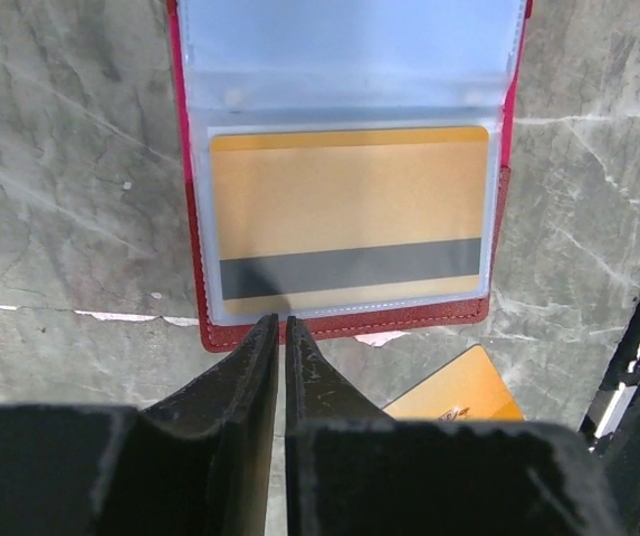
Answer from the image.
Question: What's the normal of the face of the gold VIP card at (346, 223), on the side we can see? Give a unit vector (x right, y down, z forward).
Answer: x=0.20, y=0.34, z=-0.92

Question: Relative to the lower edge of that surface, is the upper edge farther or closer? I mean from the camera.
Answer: closer

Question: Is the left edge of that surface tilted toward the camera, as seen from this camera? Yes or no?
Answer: yes

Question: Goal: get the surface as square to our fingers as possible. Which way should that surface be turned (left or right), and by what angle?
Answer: turn it left by 12 degrees

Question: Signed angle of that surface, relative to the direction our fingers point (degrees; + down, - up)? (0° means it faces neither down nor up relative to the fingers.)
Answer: -30

